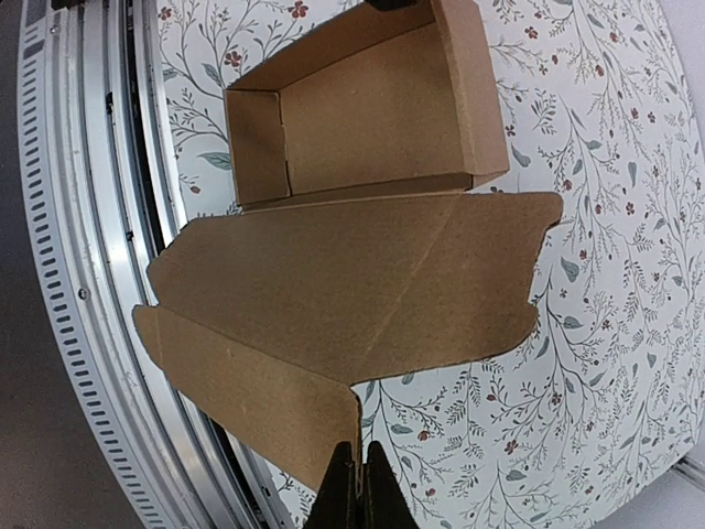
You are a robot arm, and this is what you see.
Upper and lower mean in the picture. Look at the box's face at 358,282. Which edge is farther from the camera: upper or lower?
the upper edge
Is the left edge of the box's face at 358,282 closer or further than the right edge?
further
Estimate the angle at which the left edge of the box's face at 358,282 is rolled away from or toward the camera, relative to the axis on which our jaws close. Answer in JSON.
{"direction": "away", "degrees": 26}
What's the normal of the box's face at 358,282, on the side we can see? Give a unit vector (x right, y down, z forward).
[-0.46, -0.66, -0.60]
